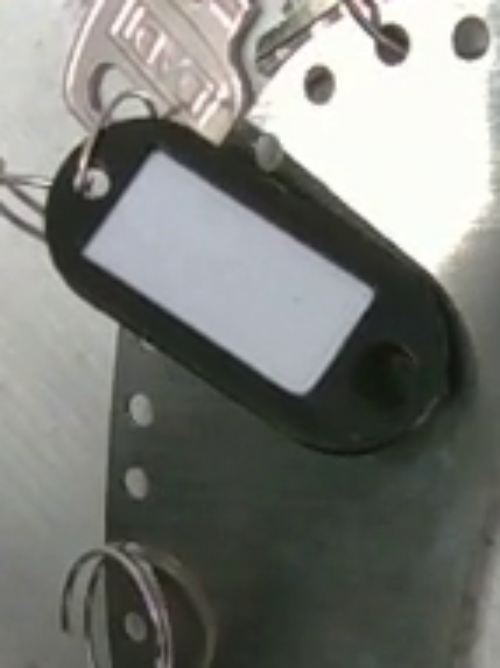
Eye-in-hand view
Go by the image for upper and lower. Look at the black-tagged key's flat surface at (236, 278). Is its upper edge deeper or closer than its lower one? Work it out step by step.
Normal (right, down, forward): x=-0.15, y=-0.17, z=-0.97
Result: Deeper.
